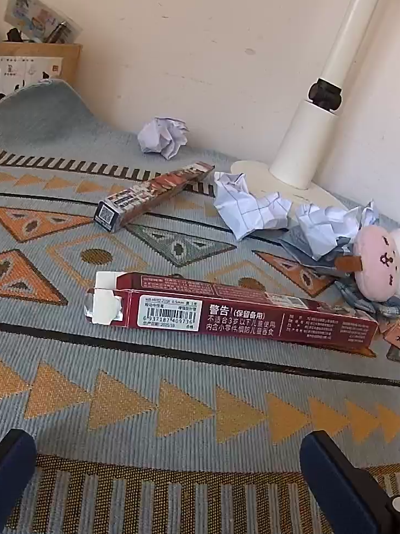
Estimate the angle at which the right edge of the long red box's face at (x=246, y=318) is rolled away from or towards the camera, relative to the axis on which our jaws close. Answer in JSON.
{"direction": "away", "degrees": 8}
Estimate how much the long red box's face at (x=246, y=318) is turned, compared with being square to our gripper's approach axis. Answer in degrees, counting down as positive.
10
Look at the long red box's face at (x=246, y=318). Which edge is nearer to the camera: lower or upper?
Upper
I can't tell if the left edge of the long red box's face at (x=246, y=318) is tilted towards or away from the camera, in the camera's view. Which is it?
Towards
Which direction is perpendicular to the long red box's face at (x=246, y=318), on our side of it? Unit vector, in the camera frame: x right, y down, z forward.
(0.24, 0.22, -0.94)
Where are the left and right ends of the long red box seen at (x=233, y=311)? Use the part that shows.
(x=87, y=295) and (x=377, y=332)
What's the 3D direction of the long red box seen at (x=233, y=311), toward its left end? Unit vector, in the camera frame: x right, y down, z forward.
(-0.96, -0.14, -0.26)
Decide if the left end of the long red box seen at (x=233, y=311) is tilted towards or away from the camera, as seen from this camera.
Towards
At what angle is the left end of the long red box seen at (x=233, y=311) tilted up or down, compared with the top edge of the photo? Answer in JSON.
{"direction": "up", "degrees": 7}
